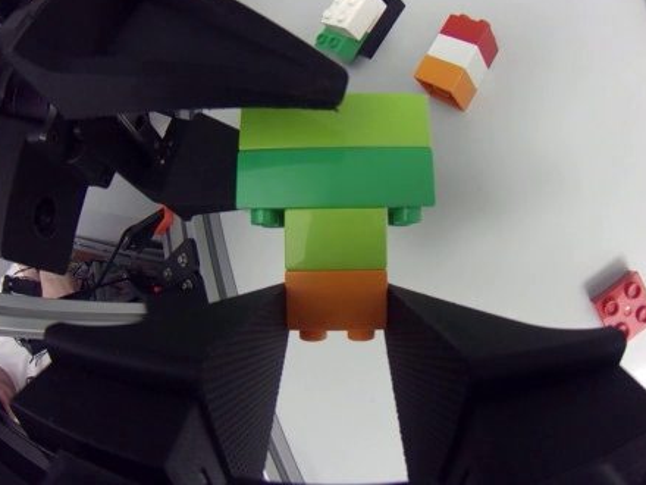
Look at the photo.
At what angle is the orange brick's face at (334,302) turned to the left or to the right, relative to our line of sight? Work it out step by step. Normal (right, down, forward): [-0.09, 0.09, -0.99]
Result: 4° left
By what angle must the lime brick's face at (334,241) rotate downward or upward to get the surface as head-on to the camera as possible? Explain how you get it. Normal (right, down, forward): [-0.08, 0.01, -1.00]
Result: turn it 1° up
